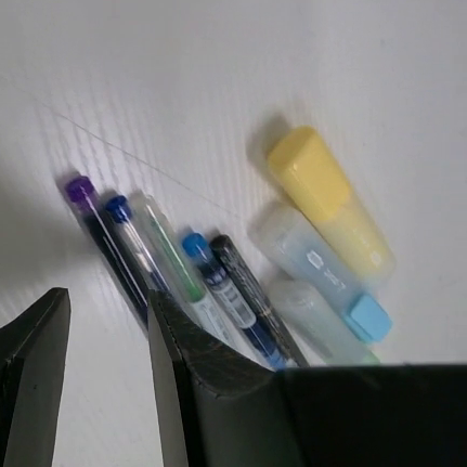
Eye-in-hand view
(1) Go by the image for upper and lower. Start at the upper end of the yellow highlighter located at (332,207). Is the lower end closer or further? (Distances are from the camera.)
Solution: Further
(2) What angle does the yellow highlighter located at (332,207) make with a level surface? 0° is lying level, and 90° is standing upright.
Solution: 1 deg
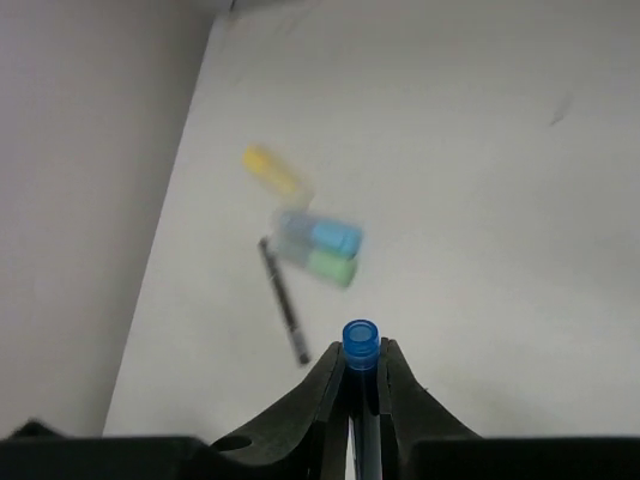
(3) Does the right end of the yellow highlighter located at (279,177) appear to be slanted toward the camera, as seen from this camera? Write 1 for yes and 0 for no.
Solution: 1
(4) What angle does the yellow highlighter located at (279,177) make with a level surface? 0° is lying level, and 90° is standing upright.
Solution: 3 deg
